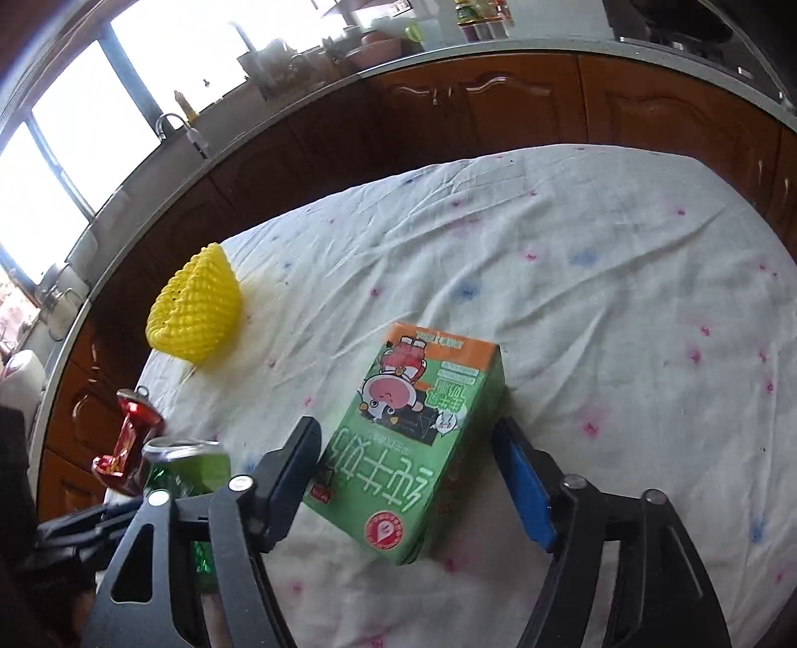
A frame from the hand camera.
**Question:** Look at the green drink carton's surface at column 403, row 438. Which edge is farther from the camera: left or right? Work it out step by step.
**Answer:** Normal (right, down, forward): [-0.38, -0.55, -0.74]
Result: Left

